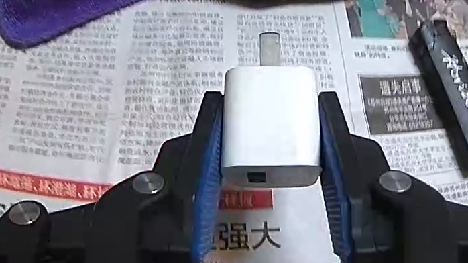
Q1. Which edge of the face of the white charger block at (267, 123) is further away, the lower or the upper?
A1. Upper

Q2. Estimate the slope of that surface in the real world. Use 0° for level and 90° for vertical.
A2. 8 degrees

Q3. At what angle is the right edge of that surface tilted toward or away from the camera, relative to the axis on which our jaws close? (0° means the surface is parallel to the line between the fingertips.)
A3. Away by 4 degrees

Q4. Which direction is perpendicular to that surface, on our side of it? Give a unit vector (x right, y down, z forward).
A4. x=0.01, y=-0.22, z=-0.98

